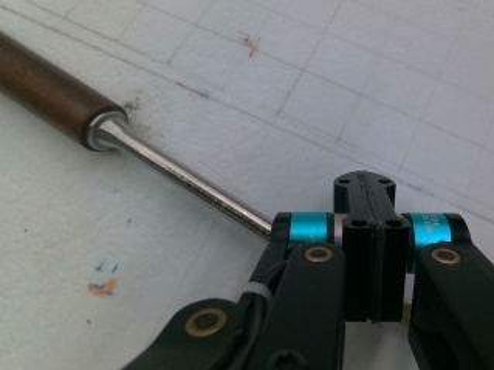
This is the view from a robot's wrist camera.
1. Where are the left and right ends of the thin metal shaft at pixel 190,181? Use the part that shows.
93,122 and 272,231
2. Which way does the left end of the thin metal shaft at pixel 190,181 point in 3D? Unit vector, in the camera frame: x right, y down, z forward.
x=-0.82, y=-0.50, z=0.29
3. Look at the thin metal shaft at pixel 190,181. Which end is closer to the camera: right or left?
right
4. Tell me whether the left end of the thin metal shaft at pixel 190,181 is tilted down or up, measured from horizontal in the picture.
up
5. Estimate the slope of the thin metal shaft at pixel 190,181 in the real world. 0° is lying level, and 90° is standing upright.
2 degrees
